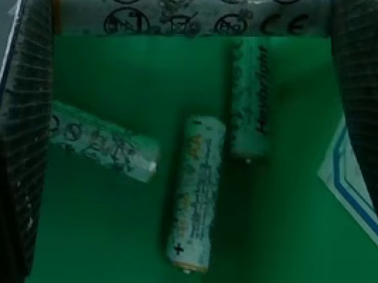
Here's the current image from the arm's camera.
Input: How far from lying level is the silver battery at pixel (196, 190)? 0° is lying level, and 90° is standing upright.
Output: 4 degrees
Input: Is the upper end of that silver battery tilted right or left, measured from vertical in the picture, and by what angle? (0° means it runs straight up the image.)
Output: right by 7 degrees
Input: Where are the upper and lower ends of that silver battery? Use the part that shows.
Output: (205, 116) and (187, 271)
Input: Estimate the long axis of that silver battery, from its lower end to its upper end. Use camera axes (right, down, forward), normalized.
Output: [0.15, -0.98, 0.15]
